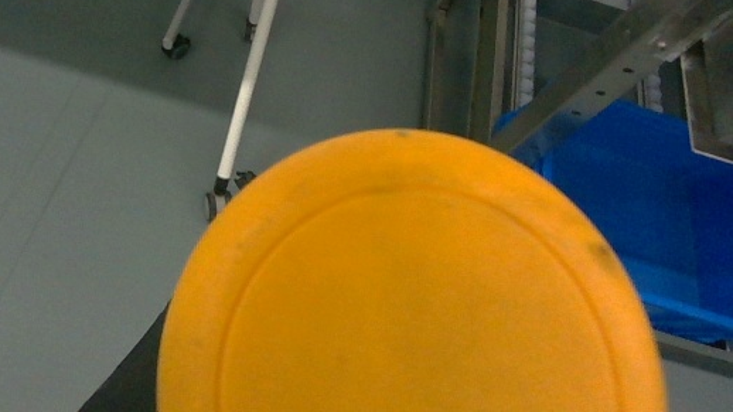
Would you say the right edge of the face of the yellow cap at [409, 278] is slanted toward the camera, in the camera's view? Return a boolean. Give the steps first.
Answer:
Normal (right, down, forward): [0.09, -0.20, -0.97]
Result: false
